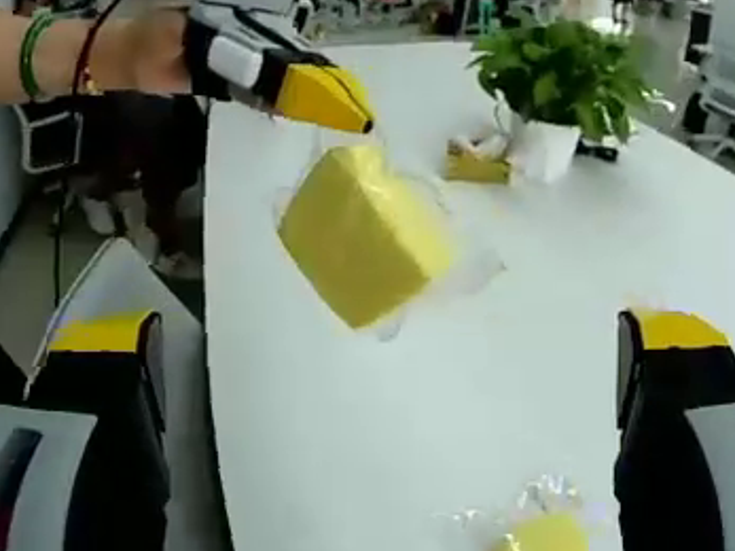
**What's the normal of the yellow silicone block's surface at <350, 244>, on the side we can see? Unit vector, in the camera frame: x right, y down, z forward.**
(-0.53, 0.32, -0.78)

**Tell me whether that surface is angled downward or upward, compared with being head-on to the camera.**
Down.

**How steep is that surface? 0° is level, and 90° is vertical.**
74 degrees.

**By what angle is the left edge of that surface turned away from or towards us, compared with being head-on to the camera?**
Away by 36 degrees.

